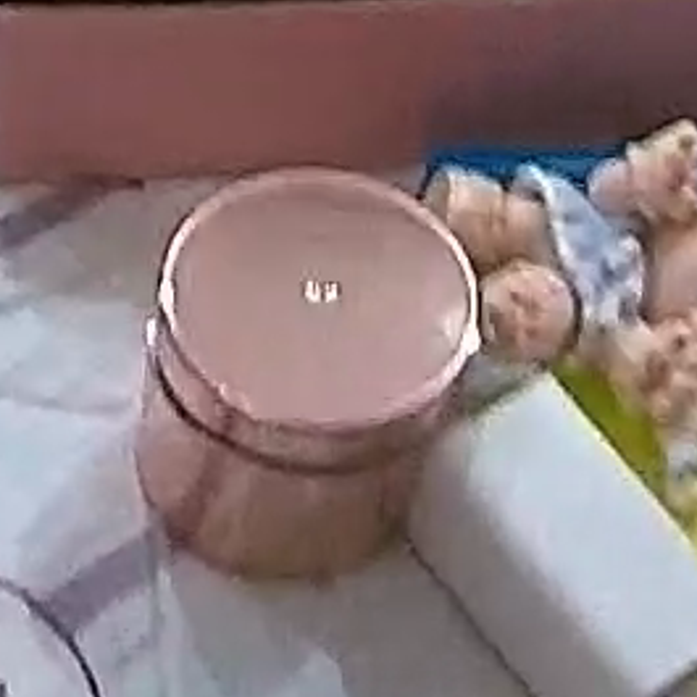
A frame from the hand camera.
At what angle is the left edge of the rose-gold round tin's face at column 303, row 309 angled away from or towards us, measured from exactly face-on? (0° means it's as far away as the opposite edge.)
Towards us by 7°
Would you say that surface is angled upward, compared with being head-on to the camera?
Yes
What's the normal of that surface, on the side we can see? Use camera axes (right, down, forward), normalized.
(0.12, -0.47, -0.87)
